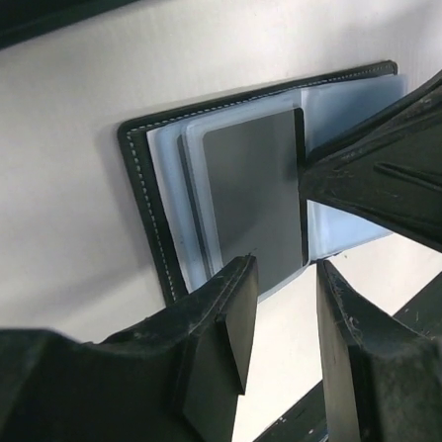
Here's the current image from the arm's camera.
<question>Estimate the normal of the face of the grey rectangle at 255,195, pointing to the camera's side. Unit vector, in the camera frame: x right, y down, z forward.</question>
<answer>[0.51, 0.32, -0.79]</answer>
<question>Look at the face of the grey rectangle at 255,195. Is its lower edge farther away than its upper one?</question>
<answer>yes</answer>
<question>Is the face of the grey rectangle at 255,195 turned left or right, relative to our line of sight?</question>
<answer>right</answer>
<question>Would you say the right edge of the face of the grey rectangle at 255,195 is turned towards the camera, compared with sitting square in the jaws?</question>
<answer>no</answer>
